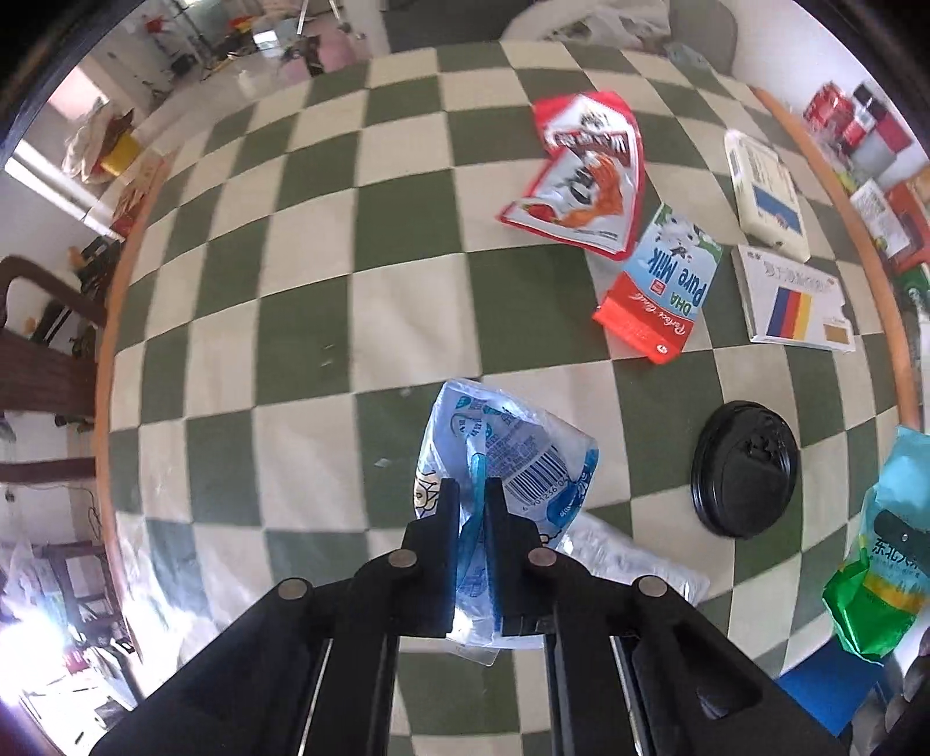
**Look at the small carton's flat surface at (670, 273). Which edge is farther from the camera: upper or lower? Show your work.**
Normal (right, down, forward): x=-0.05, y=-0.12, z=-0.99
Result: upper

